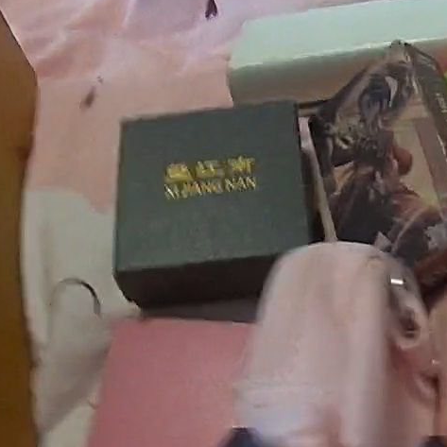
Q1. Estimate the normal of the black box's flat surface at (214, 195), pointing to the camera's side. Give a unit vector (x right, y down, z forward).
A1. [-0.16, -0.54, -0.83]

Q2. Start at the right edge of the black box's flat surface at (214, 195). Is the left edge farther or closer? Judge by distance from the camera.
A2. Farther

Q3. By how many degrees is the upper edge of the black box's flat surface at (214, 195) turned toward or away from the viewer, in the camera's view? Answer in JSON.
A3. {"direction": "away", "degrees": 35}

